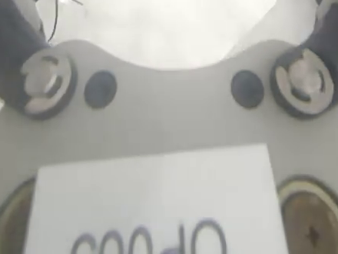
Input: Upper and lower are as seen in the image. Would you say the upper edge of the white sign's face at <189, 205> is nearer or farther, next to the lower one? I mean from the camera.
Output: farther
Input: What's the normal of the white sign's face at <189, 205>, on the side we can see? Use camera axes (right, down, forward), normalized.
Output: [-0.09, -0.34, -0.93]
